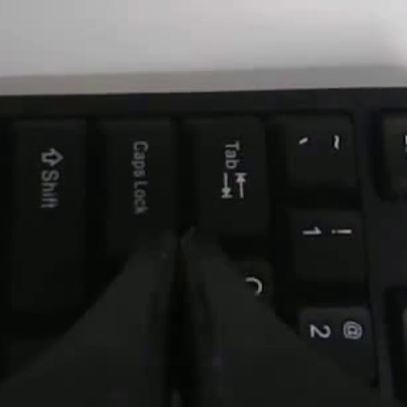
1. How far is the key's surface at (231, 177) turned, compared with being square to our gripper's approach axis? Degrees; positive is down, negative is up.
-35
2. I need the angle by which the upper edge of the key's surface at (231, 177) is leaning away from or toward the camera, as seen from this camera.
10 deg away from the camera
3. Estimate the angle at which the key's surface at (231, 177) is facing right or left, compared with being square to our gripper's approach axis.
0 deg
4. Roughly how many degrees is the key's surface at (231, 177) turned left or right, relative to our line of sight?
7 deg right
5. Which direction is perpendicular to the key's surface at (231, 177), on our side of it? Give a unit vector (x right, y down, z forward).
[0.07, -0.14, -0.99]
